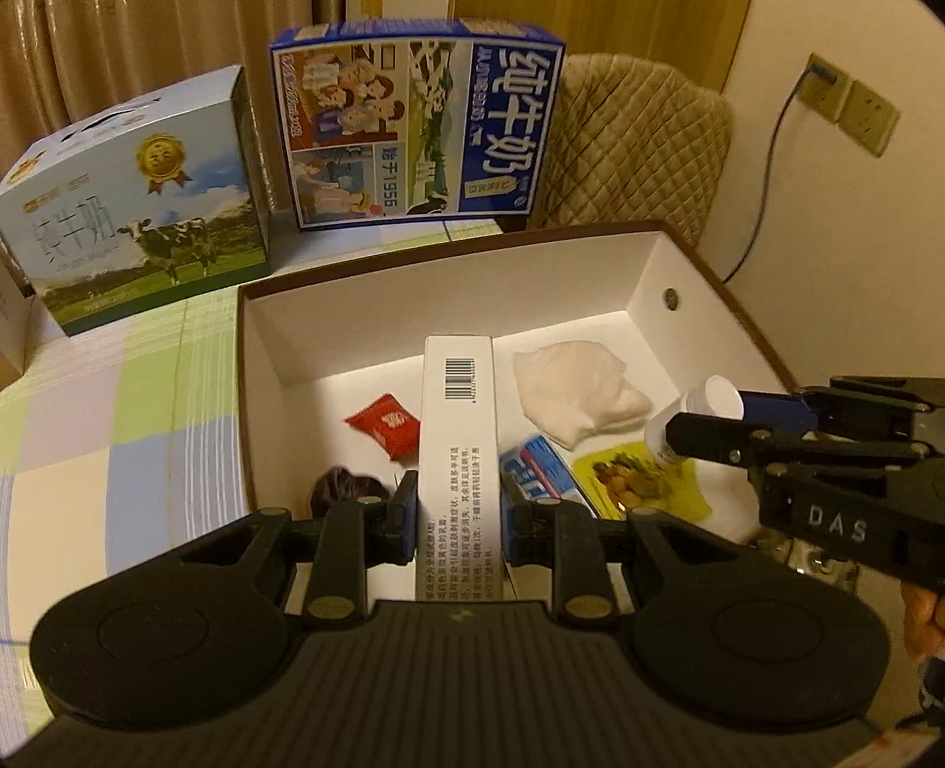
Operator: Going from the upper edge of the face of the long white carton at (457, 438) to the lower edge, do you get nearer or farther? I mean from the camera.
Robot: Nearer.
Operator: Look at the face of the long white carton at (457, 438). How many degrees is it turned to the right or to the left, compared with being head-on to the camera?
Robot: 2 degrees right.
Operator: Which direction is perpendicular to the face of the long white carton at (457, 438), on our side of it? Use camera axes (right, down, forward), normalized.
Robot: (0.05, -0.48, -0.88)
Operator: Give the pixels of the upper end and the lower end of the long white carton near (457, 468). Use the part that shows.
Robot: (455, 335) and (460, 600)
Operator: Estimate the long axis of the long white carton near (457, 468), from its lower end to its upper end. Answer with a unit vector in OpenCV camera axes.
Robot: (-0.03, -0.89, 0.46)
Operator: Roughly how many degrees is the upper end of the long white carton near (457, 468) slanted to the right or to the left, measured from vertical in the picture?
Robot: 1 degree left.
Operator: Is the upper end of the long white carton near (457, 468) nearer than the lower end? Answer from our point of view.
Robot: Nope.
